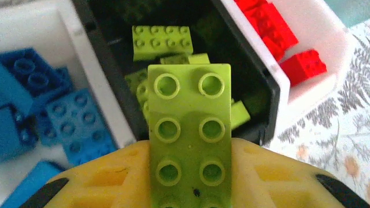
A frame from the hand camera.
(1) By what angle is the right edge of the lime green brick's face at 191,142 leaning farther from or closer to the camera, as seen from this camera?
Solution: closer to the camera by 1 degree
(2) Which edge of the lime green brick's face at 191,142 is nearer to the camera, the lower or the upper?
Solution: the upper edge
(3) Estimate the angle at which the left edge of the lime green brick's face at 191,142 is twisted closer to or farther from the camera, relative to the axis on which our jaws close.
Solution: farther from the camera by 1 degree
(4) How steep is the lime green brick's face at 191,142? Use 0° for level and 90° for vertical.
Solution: 29 degrees
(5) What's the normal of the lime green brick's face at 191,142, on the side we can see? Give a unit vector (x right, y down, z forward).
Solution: x=-0.05, y=0.14, z=-0.99
